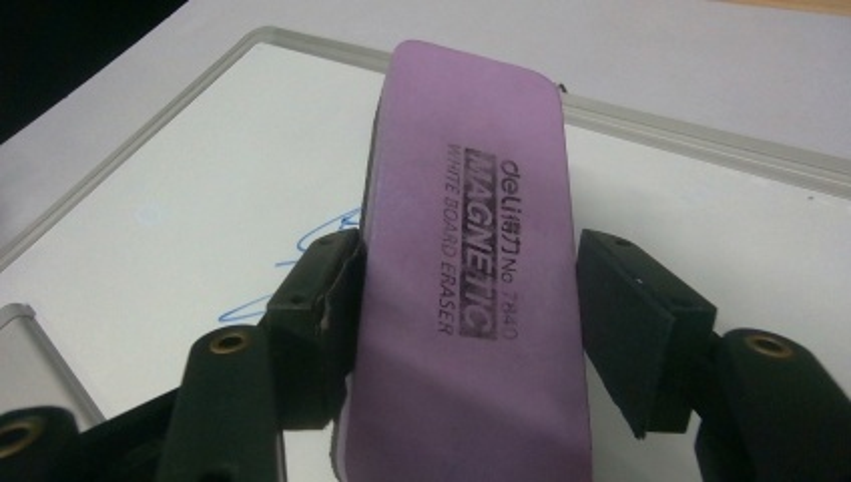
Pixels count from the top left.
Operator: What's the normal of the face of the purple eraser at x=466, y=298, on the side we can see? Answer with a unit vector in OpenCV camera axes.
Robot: (0.18, -0.38, -0.91)
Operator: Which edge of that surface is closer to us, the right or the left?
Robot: left
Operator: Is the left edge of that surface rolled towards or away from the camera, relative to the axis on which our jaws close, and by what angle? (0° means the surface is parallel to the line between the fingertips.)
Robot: towards by 10°
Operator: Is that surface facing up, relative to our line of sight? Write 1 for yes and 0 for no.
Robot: 1
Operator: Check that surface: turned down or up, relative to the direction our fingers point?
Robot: up
